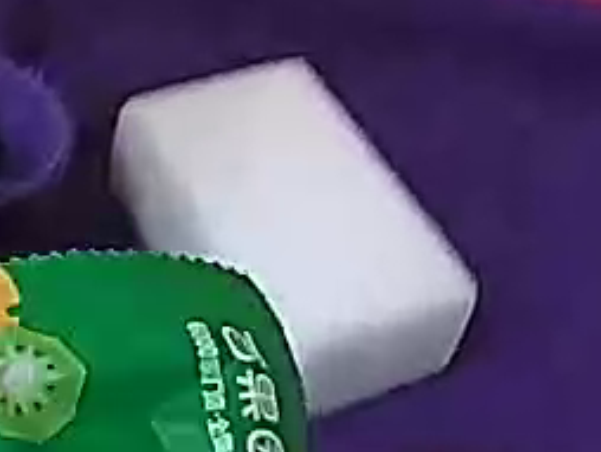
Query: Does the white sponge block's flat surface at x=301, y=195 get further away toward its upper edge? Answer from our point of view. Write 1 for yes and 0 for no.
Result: 1
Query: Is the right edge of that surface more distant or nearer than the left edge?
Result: More distant
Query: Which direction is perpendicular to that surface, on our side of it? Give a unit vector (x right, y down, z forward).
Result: (0.20, -0.67, -0.72)
